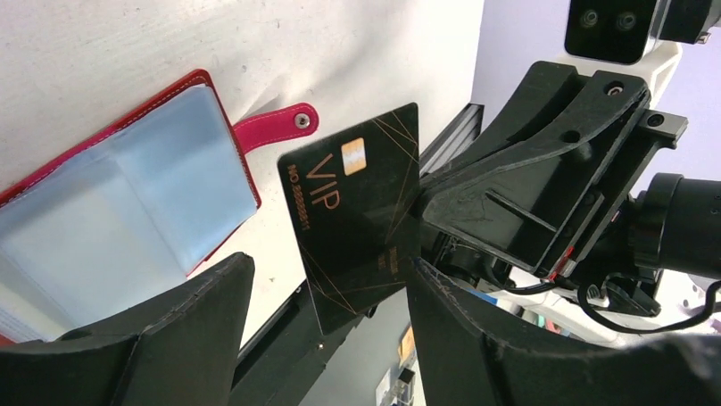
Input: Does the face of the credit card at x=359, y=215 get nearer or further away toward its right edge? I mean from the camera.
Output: Further away.
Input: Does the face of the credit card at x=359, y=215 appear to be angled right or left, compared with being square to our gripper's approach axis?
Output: Right.
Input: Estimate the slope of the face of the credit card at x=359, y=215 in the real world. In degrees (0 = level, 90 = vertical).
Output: 24 degrees.
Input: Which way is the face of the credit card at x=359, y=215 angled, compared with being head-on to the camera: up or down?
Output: Down.
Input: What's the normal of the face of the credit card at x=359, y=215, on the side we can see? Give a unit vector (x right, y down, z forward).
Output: x=0.55, y=0.40, z=-0.73
